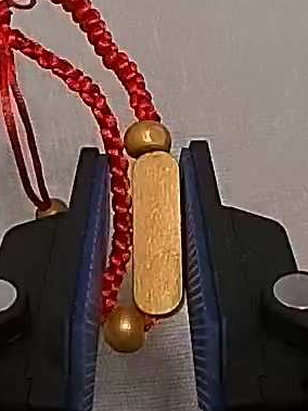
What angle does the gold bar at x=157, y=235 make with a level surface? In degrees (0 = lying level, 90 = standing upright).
6°
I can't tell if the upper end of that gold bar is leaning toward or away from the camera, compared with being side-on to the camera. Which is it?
away from the camera
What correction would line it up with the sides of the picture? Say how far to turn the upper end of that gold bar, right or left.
turn it right by 2°
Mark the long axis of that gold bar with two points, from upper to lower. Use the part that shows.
x=153, y=152 and x=160, y=318
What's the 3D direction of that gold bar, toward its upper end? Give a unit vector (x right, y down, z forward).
[-0.03, -0.88, 0.47]
